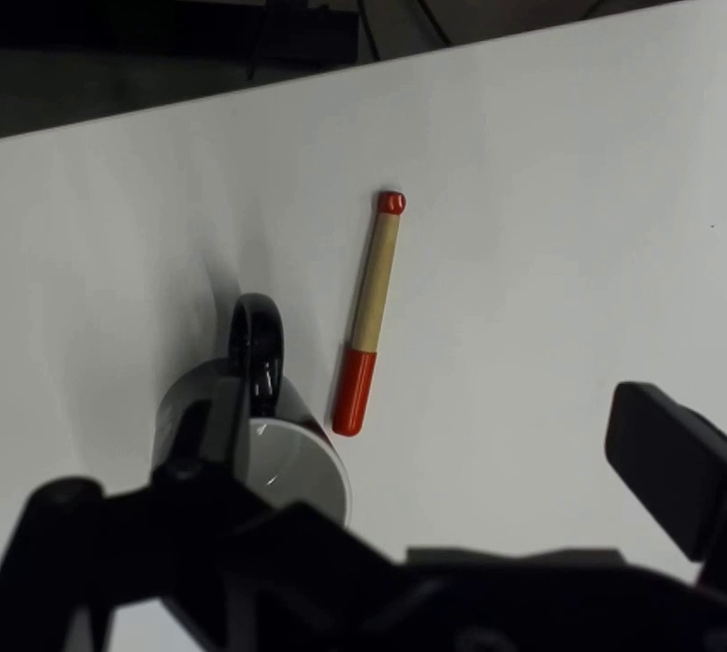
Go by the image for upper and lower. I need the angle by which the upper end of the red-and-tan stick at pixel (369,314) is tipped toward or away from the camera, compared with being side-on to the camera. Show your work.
Ends: upper (394,191); lower (344,435)
Axis, lower to upper (right, down, forward): (0.20, -0.98, -0.07)
Result: 3° toward the camera
